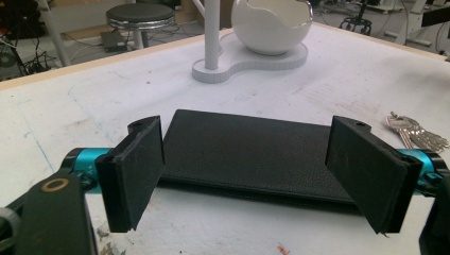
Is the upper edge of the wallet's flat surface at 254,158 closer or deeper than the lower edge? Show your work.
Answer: Normal (right, down, forward): x=0.05, y=-0.76, z=-0.64
Result: Deeper.
